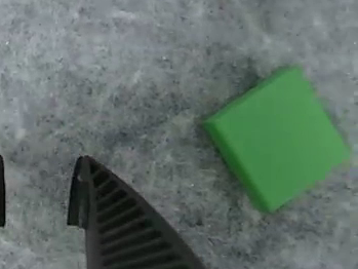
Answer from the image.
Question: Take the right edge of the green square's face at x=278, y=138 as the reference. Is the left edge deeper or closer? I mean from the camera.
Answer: closer

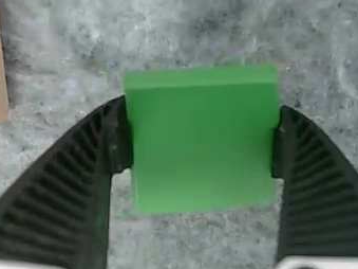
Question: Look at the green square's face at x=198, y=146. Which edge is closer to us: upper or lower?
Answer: upper

